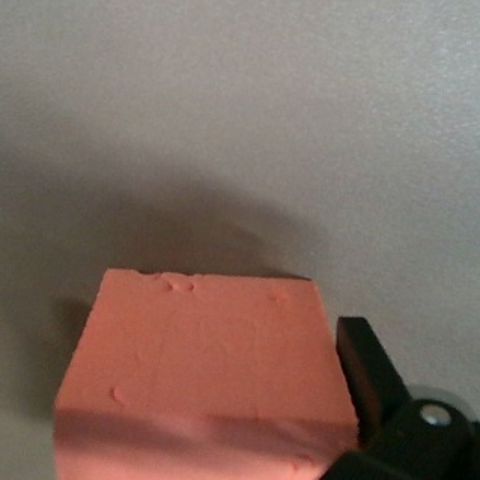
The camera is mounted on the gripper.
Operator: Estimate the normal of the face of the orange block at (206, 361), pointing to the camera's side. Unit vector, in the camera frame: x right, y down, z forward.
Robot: (0.08, -0.89, -0.45)
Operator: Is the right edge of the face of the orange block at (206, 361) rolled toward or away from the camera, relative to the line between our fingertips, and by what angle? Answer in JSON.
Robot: {"direction": "away", "degrees": 4}
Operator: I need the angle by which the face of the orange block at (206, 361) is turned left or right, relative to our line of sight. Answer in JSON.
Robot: {"direction": "right", "degrees": 5}
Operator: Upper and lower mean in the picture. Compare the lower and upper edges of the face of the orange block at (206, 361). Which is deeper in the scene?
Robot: Upper.
